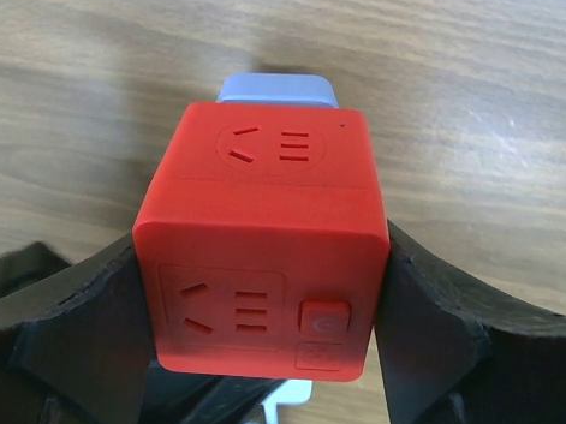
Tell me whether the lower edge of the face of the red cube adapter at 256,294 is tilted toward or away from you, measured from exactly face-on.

Away from me

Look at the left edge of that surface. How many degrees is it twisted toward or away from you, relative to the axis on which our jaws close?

Away from me by 5 degrees

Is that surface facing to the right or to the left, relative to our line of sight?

To the left

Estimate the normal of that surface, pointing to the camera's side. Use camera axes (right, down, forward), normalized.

x=-0.09, y=0.56, z=-0.82

